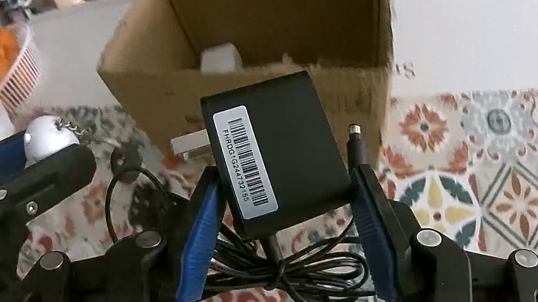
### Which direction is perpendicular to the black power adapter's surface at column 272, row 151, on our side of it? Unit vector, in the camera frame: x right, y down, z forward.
(0.00, -0.17, -0.98)

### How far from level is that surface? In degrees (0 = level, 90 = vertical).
22 degrees.

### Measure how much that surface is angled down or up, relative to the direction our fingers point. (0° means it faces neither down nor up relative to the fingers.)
36 degrees up.

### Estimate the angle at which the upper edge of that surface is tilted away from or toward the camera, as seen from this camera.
10 degrees away from the camera.

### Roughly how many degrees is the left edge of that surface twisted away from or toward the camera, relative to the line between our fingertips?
3 degrees toward the camera.

